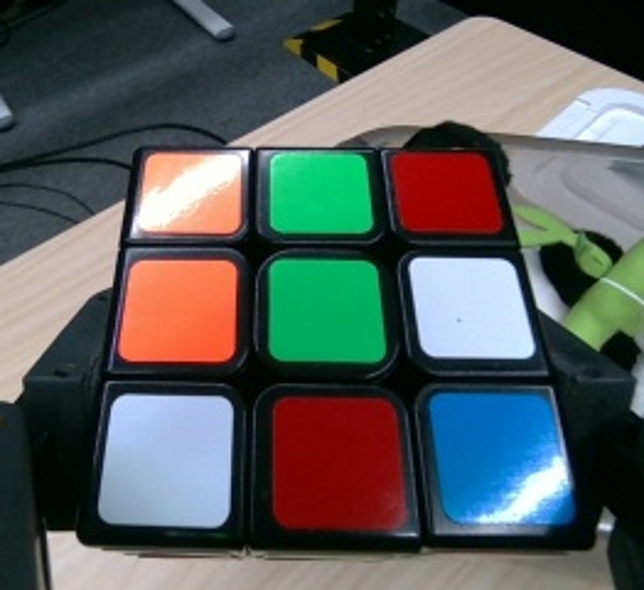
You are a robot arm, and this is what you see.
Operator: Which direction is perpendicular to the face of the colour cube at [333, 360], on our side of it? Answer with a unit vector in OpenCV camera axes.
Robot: (0.09, -0.47, -0.88)
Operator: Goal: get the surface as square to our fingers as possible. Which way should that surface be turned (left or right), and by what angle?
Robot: turn it right by 2 degrees
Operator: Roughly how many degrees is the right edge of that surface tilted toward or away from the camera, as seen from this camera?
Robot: away by 7 degrees
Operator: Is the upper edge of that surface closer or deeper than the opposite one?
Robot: deeper
